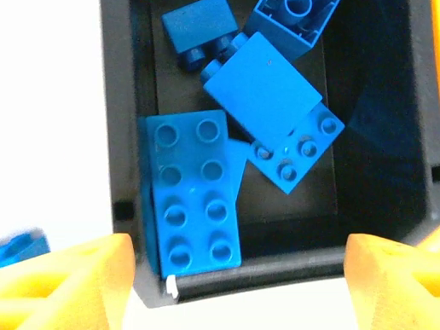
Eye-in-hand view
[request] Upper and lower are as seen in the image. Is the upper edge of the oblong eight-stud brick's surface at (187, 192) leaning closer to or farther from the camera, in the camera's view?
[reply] Closer.
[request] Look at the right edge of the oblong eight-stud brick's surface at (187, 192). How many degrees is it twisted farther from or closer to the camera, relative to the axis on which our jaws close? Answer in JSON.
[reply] {"direction": "farther", "degrees": 9}
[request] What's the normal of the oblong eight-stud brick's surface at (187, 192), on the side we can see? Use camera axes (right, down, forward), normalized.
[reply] x=0.10, y=0.10, z=-0.99
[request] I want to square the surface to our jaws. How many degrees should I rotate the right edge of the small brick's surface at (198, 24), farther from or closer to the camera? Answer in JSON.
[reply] {"turn": "closer", "degrees": 8}
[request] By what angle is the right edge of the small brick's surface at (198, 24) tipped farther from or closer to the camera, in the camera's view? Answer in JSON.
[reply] {"direction": "farther", "degrees": 2}
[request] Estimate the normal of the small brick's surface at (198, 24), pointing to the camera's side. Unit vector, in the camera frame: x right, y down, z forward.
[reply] x=0.09, y=0.04, z=-1.00
